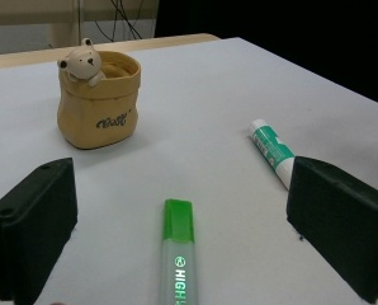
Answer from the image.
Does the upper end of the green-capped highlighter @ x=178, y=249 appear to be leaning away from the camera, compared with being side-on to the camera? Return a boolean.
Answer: true
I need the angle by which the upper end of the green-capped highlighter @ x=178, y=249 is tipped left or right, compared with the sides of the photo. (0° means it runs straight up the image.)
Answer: 1 deg left
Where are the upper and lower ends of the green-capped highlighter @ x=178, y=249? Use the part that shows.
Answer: x=177, y=200 and x=180, y=304
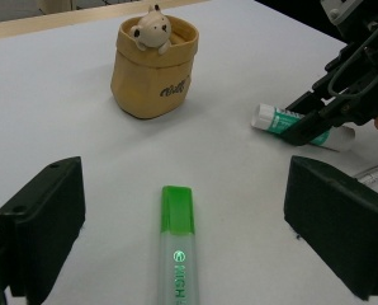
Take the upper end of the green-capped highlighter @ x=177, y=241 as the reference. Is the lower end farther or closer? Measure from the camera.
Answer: closer
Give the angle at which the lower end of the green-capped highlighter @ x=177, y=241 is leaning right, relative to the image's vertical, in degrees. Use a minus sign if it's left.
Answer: 1
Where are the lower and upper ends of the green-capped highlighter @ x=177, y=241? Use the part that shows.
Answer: x=178, y=304 and x=176, y=186
